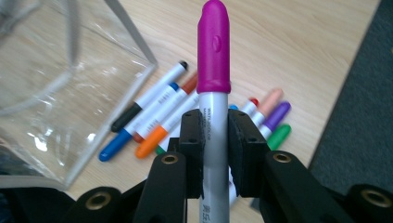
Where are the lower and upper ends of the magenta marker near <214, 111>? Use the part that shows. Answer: <217, 222> and <212, 0>
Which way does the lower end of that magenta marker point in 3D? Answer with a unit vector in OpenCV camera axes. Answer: (0.01, 1.00, -0.09)
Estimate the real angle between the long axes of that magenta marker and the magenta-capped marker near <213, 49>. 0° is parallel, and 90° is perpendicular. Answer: 4°
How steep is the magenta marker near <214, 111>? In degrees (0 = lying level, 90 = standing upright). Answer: 13°
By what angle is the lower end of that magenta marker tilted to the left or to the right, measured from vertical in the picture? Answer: to the right by 1°
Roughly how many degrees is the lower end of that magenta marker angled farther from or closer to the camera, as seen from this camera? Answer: closer to the camera by 7°
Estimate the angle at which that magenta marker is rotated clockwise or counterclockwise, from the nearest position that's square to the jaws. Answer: counterclockwise by 1°
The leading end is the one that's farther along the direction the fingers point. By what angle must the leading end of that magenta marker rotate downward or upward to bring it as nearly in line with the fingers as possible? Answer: turn it downward by 67°
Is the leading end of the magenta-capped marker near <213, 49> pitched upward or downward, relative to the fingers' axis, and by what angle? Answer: upward by 69°
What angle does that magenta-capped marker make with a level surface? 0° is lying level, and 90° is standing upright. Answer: 16°
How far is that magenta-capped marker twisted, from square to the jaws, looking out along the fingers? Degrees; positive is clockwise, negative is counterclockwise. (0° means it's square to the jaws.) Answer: 2
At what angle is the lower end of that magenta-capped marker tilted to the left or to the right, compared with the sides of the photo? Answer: to the left by 2°
